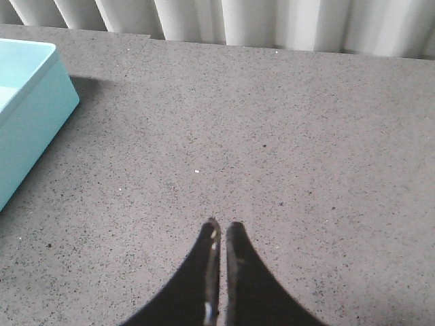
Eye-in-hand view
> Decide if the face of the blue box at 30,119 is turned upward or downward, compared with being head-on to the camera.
Down
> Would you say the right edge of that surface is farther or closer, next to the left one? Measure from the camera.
Farther
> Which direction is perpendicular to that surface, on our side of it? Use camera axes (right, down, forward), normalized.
[0.97, 0.18, -0.14]
